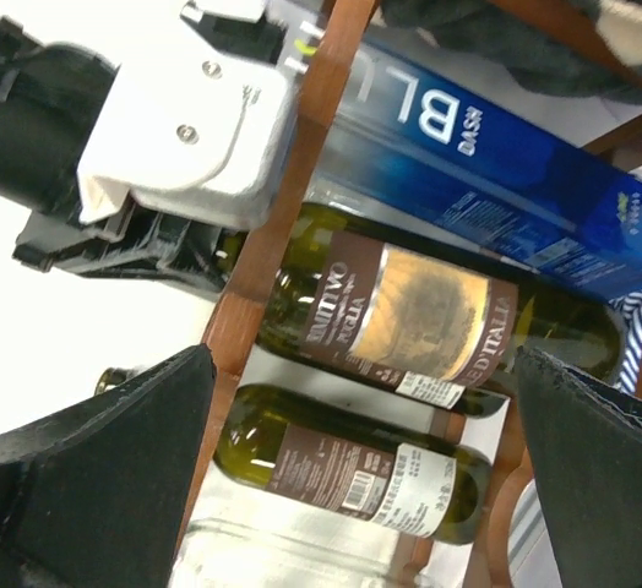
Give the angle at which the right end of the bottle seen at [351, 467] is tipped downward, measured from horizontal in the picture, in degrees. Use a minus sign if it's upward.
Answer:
19
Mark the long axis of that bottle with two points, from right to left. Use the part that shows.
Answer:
[482, 512] and [224, 424]
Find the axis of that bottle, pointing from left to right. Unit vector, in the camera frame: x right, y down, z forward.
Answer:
[0.94, 0.35, 0.01]
